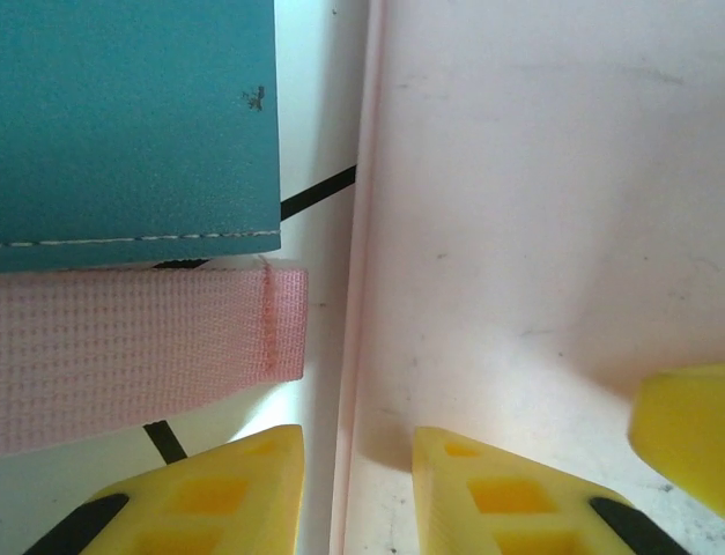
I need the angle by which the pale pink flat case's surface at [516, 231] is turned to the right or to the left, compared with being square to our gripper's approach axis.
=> 7 deg left
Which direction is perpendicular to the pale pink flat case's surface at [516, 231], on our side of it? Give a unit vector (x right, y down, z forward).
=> (-0.10, 0.06, -0.99)
